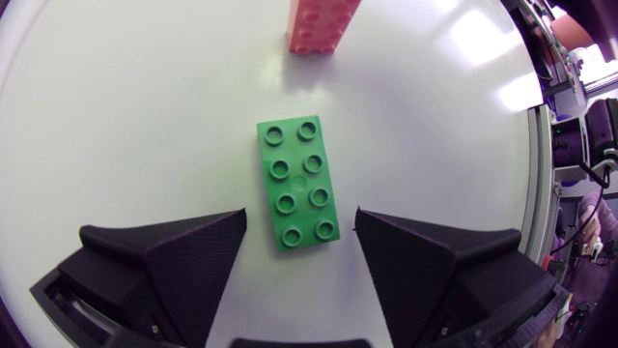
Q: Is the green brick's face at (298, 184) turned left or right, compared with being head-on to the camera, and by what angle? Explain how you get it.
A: Normal (right, down, forward): x=0.18, y=-0.04, z=-0.98
Result: right by 8°
